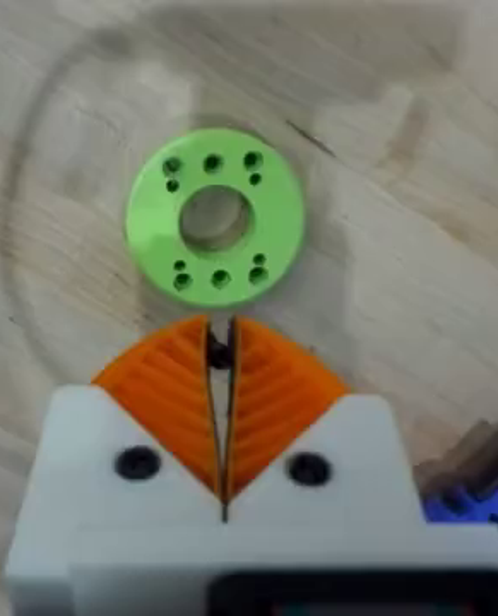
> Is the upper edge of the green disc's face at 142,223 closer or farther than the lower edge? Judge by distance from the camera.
closer
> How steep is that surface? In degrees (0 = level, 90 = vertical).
0 degrees
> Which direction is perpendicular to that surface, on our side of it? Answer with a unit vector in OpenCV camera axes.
x=0.12, y=0.35, z=-0.93
